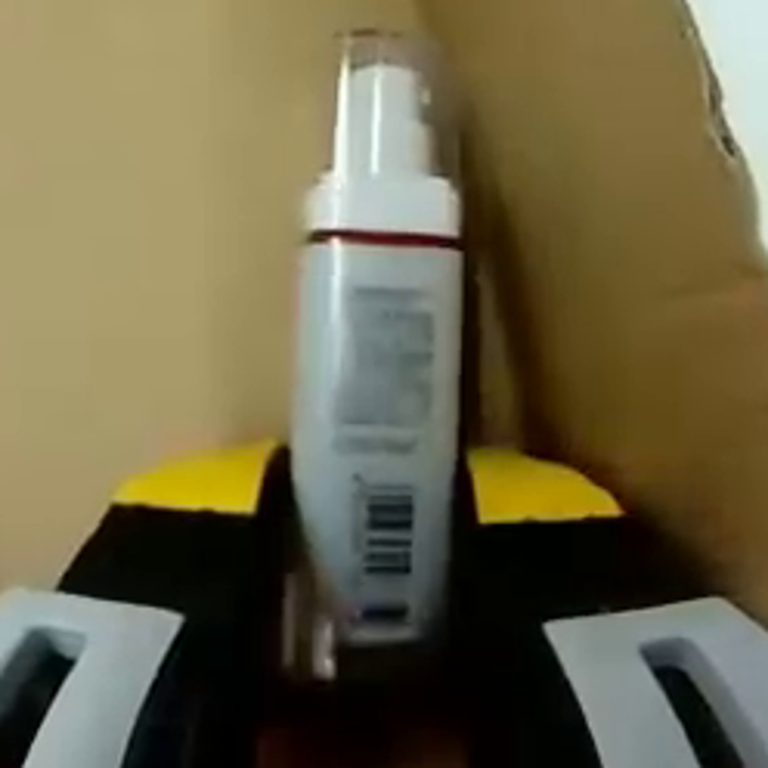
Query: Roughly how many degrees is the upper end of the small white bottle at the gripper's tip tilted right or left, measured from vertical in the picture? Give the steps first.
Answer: Ends: upper <388, 32>; lower <372, 649>
Result: 1° right
